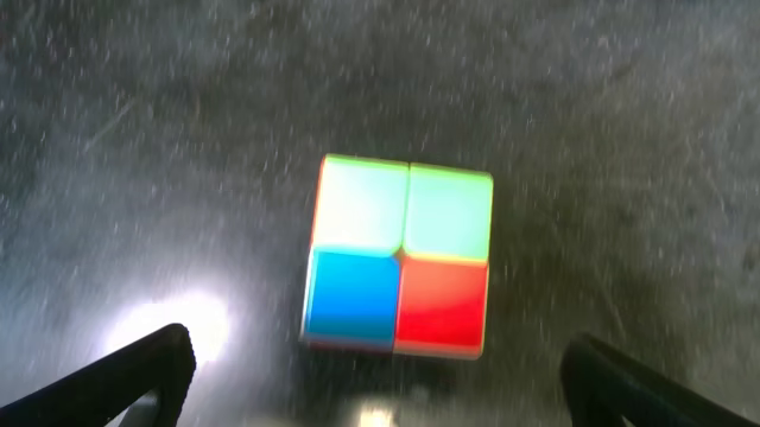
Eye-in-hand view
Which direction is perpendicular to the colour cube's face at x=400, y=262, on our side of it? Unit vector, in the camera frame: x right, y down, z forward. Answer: (0.09, -0.17, -0.98)
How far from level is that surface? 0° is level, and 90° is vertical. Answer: 2°
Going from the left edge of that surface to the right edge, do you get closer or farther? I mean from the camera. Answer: Farther
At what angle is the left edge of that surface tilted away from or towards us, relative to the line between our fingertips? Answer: Towards by 5°
